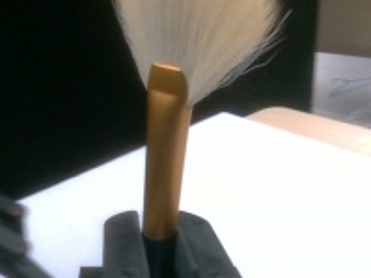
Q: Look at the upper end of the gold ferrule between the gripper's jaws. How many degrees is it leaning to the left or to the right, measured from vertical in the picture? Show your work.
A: Ends: upper (173, 64); lower (160, 239)
Result: right by 4°
